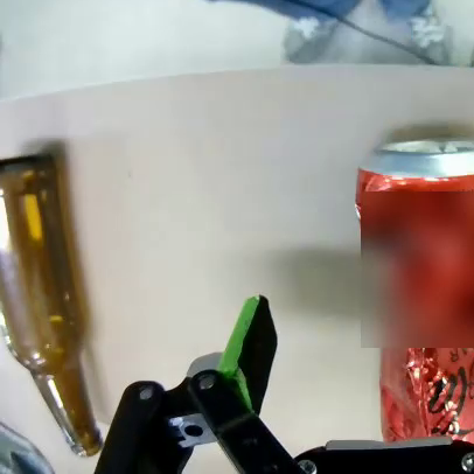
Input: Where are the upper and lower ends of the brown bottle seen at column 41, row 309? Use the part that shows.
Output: column 23, row 156 and column 87, row 455
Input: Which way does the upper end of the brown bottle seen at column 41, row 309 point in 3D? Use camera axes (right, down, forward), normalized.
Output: x=-0.01, y=-0.96, z=-0.28
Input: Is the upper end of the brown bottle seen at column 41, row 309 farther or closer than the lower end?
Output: closer
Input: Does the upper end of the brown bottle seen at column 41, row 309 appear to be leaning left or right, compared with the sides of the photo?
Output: left
